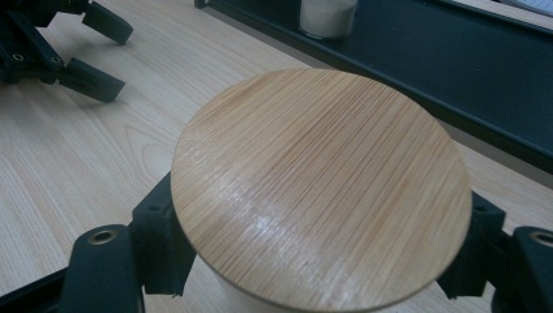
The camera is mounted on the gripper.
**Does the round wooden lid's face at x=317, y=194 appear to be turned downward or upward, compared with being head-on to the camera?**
upward

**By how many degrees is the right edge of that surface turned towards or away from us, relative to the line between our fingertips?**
0°

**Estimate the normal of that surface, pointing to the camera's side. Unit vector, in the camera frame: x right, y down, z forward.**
(0.01, -0.62, -0.78)

